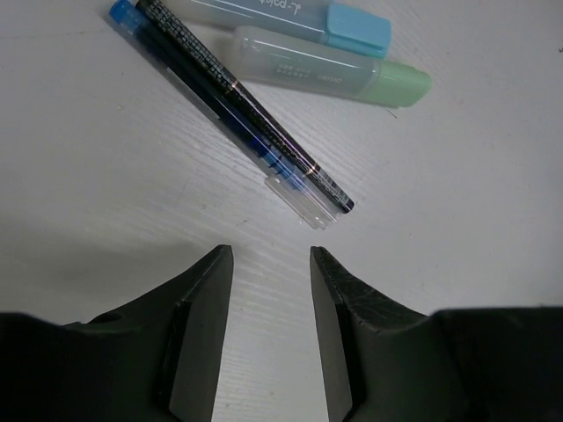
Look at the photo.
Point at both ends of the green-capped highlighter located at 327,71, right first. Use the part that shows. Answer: 428,92 and 227,50
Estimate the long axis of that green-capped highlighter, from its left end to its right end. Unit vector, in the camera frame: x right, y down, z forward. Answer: [0.90, -0.01, 0.43]
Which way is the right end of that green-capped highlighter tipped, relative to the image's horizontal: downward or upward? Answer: Down.
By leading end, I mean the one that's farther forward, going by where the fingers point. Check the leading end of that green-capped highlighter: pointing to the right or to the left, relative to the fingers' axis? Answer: Right.
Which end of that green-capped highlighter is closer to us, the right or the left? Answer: Left.
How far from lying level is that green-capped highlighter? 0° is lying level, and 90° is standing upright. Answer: 2°.
